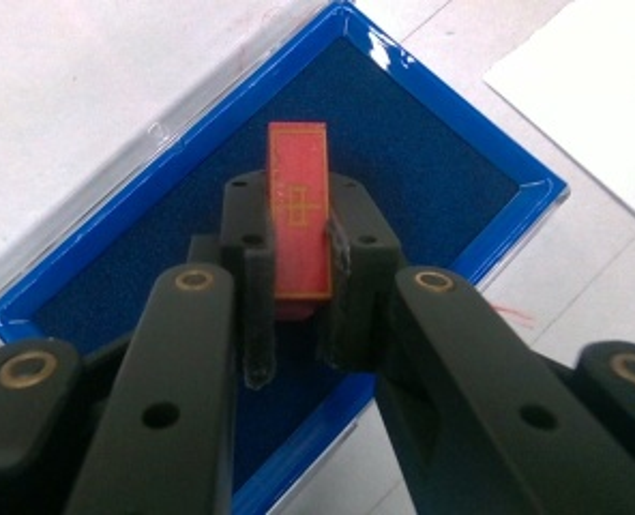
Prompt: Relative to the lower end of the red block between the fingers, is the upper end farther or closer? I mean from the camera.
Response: Farther.

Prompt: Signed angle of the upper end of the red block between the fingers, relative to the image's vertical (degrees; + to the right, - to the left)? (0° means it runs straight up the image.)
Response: -3

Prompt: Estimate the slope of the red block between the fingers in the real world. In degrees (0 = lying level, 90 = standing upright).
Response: 1 degree.

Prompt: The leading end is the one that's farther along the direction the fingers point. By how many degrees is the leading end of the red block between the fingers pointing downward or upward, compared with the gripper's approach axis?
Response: 59 degrees up.

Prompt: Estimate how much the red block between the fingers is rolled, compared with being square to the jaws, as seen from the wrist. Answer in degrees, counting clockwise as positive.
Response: -2

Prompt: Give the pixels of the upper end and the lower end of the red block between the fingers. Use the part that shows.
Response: (294, 121) and (304, 301)

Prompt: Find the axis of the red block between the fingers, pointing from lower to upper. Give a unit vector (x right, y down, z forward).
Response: x=-0.06, y=-0.97, z=0.22

